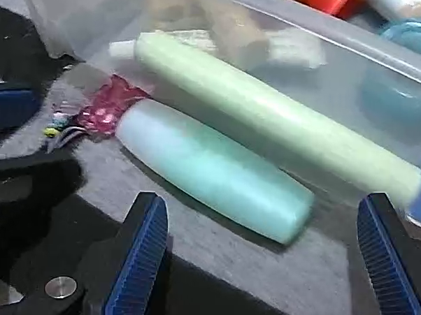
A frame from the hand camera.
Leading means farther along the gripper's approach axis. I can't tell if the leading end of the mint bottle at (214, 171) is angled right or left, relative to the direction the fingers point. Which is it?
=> Left
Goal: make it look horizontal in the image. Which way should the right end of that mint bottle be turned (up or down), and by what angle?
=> Turn it 32° up
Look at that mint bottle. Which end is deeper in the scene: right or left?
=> Left
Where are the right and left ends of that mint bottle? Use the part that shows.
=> (305, 226) and (124, 113)
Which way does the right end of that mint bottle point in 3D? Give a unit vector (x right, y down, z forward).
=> [0.80, 0.49, -0.36]
